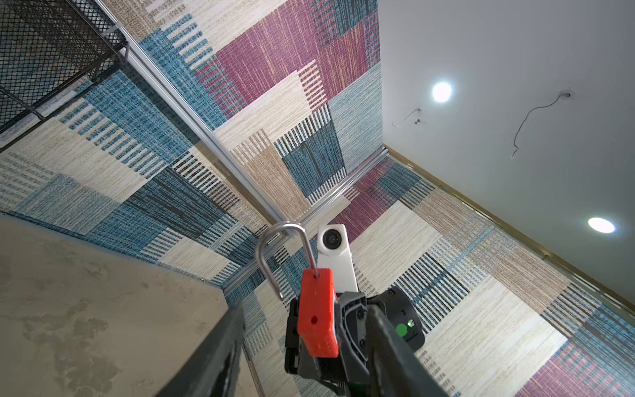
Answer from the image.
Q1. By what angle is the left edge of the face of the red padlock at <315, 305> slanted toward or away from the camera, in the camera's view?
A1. 4 deg away

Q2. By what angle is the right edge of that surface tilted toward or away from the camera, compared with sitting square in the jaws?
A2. 6 deg toward

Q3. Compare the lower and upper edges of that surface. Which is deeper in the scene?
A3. upper

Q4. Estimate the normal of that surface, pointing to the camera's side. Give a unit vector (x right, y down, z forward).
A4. x=-0.06, y=-0.73, z=-0.69

